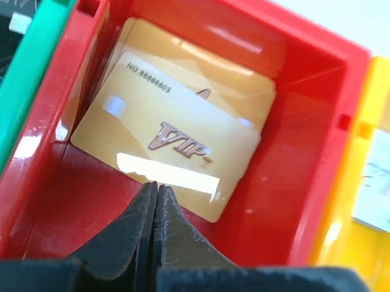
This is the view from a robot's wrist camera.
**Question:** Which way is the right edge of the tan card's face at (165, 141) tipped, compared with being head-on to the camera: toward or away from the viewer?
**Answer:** away

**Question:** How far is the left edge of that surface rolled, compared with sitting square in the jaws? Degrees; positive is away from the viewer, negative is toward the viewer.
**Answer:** -11

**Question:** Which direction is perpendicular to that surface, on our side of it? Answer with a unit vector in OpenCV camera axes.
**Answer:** (0.26, 0.04, -0.96)

